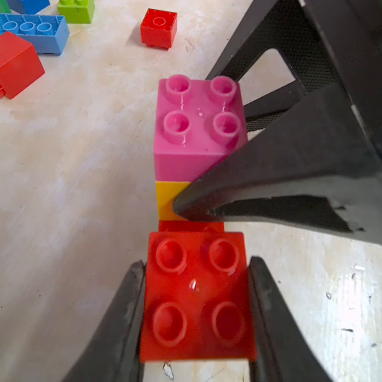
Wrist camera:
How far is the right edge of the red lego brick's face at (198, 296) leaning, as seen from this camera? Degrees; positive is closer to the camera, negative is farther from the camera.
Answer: -4
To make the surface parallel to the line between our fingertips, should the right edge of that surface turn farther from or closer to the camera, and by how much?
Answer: Turn it closer to the camera by 3 deg.
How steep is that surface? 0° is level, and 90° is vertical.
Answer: 5 deg.
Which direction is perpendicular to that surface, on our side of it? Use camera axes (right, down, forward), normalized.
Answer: [0.04, -0.35, -0.94]
